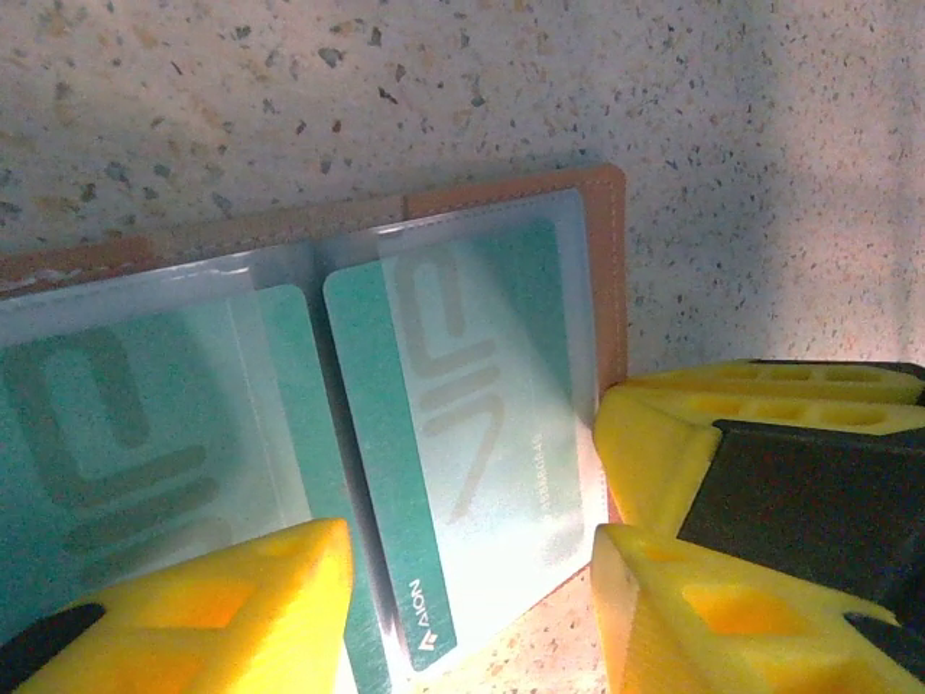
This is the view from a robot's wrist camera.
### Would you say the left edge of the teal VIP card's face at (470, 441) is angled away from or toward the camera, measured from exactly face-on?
toward

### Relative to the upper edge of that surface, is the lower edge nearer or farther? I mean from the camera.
farther

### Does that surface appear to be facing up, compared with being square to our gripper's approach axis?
yes

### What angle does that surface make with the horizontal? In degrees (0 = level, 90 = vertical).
2 degrees

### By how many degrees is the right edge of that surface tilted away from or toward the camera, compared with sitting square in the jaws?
37 degrees away

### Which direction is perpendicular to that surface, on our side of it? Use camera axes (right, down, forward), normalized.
(0.59, 0.12, -0.80)

